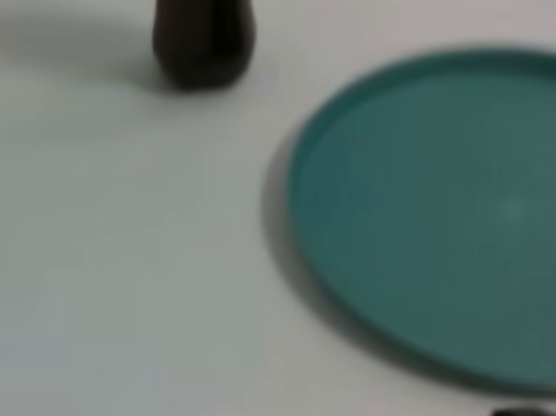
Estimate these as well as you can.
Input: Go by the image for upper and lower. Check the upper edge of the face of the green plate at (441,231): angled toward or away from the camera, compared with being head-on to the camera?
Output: Away from the camera
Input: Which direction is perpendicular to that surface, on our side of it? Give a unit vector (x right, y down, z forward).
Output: x=0.03, y=-0.72, z=-0.69
